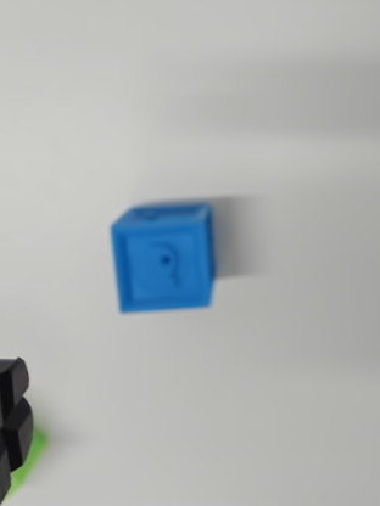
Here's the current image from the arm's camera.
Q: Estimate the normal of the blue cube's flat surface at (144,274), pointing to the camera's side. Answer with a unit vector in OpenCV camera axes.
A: x=-0.07, y=0.25, z=-0.97
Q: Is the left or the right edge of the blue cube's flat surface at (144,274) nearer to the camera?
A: Right.
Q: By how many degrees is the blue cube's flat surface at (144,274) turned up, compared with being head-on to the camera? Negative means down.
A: -16
